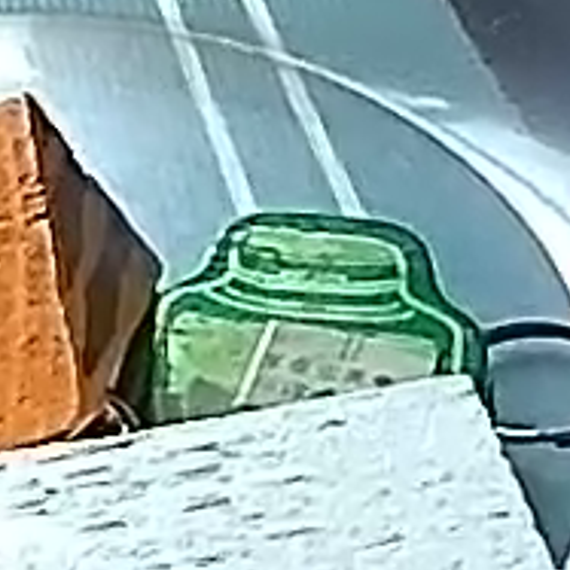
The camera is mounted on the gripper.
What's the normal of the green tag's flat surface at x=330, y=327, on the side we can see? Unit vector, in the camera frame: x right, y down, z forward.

x=0.04, y=-0.78, z=-0.62

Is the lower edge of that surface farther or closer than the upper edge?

Closer.

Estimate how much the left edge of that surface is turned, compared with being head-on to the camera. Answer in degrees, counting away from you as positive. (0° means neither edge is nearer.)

-5

